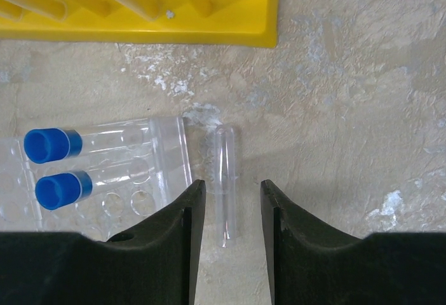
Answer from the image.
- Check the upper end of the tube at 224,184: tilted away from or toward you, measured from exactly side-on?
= toward me
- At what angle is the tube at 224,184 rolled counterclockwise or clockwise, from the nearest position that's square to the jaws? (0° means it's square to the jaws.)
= 1° counterclockwise
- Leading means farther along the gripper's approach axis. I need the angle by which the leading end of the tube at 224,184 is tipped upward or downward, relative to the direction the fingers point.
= 47° upward
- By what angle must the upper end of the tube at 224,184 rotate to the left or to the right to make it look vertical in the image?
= turn it 1° to the right
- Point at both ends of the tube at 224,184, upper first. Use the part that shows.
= 223,124 and 226,247
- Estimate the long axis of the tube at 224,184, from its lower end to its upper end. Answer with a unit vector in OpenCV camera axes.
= x=-0.02, y=-0.99, z=-0.13
